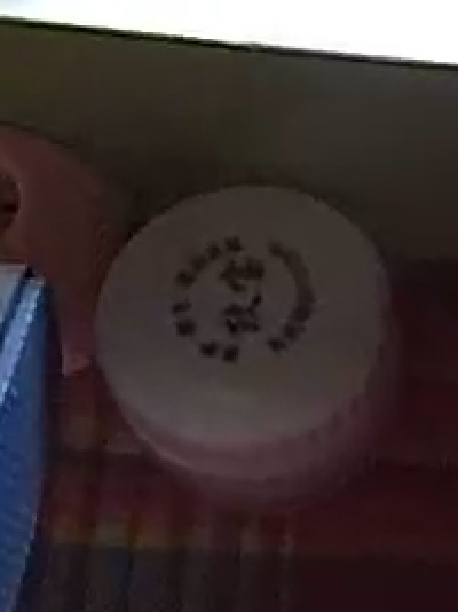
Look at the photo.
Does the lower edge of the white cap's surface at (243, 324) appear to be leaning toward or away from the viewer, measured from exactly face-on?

Toward.

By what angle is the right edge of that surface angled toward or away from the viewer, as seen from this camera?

9 degrees toward.

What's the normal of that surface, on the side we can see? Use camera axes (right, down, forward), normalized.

(-0.16, -0.42, -0.90)

